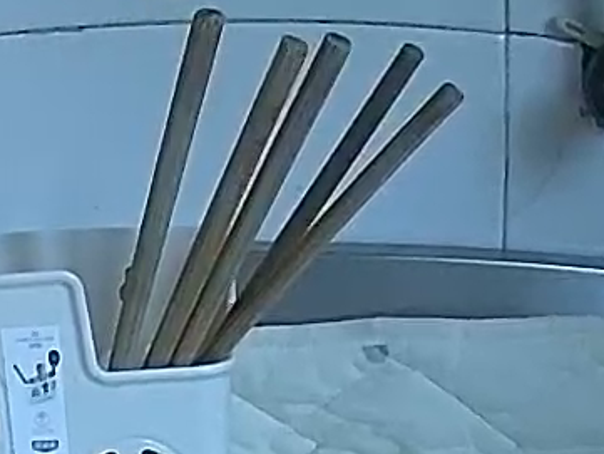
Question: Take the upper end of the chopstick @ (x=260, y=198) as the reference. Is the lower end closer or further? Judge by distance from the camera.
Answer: further

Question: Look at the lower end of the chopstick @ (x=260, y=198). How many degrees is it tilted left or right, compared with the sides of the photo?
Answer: left by 26°

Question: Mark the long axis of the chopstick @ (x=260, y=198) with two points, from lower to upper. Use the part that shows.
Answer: (x=180, y=363) and (x=339, y=34)

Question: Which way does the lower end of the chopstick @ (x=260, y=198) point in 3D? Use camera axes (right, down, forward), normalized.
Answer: (-0.39, 0.73, 0.56)

